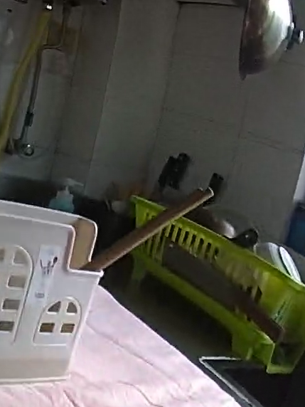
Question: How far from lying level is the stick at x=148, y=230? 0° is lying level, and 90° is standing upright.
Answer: 54°

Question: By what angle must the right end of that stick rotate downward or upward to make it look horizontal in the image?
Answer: turn it 33° downward

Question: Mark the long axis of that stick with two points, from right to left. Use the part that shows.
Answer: x=211, y=189 and x=84, y=273

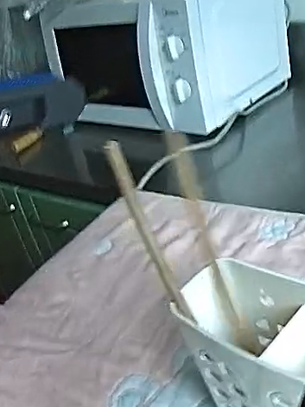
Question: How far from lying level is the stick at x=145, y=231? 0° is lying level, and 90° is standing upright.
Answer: 82°

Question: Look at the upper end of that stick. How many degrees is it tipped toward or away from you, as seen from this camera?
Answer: 26° toward me

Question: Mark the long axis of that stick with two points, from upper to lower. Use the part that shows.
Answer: x=108, y=141 and x=187, y=319

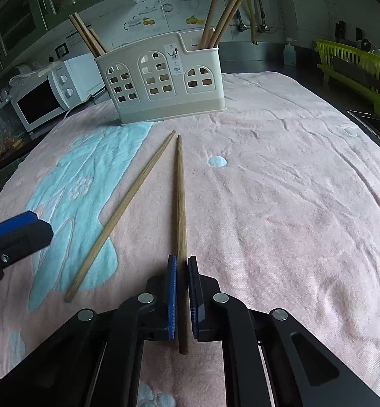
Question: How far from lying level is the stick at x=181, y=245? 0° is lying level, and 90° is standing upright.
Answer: 1°

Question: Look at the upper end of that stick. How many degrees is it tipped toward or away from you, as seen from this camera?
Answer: 43° away from me

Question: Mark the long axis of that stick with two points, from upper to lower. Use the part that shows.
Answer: x=179, y=135 and x=183, y=354

